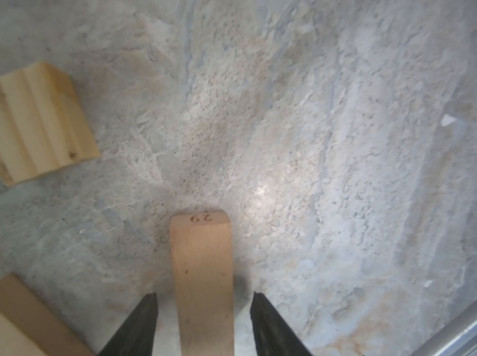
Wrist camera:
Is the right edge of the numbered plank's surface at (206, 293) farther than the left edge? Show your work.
Normal (right, down, forward): (0.29, 0.15, -0.94)
Result: yes
